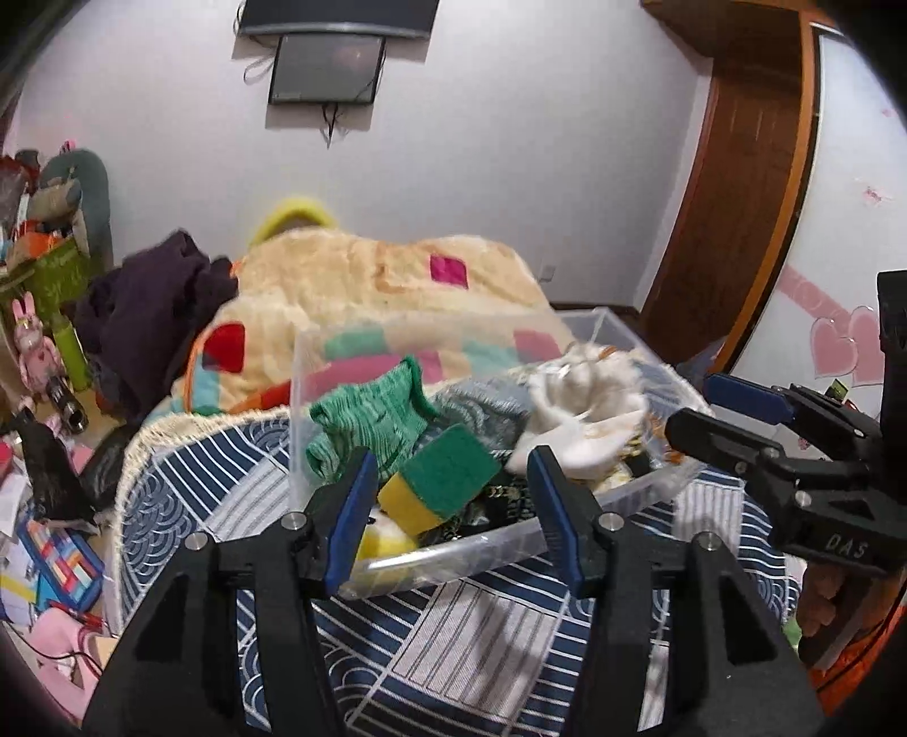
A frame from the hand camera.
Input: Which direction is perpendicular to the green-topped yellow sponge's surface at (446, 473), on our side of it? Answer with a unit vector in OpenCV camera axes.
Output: (0.40, -0.63, -0.67)
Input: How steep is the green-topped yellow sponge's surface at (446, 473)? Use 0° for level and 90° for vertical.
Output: 18°.
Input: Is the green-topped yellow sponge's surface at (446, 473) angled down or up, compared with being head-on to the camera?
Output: Up.
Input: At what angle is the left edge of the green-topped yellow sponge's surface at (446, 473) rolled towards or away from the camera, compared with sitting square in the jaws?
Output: 23° towards.
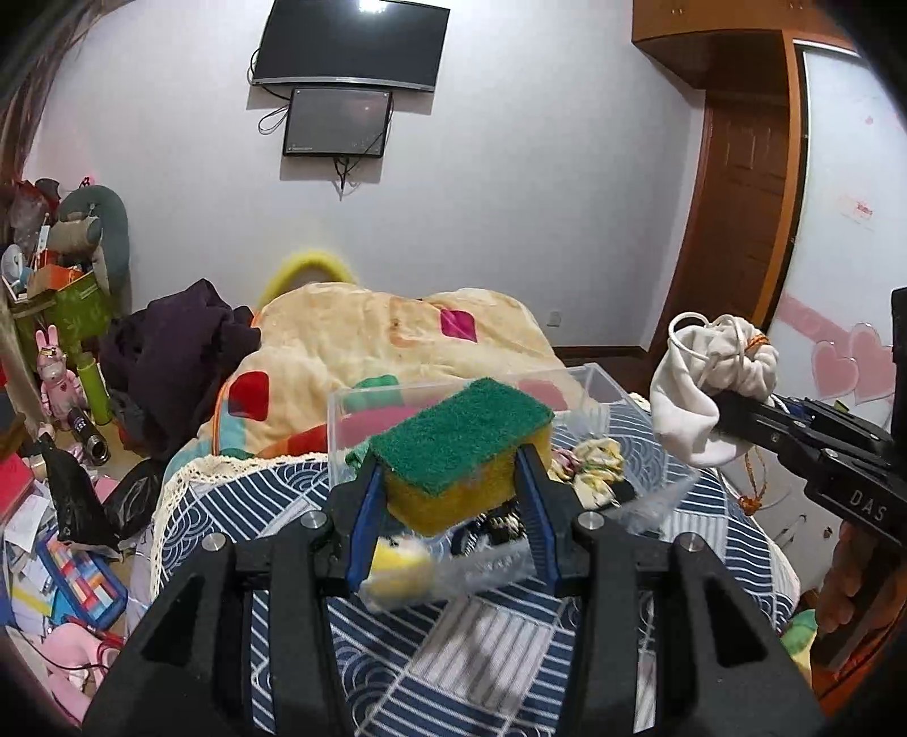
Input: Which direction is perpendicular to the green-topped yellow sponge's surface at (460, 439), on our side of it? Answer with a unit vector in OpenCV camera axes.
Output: (0.01, -0.82, -0.57)
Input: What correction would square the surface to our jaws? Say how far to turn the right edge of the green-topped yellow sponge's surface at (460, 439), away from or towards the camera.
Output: 0°.
